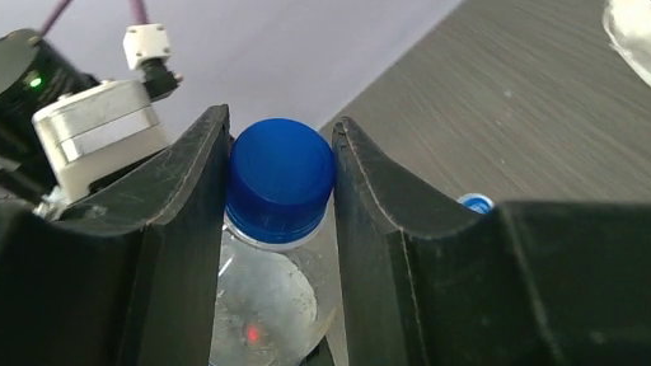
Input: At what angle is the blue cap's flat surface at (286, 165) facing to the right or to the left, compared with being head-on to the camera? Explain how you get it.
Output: Normal (right, down, forward): x=0.17, y=-0.44, z=-0.88
Result: right by 7 degrees
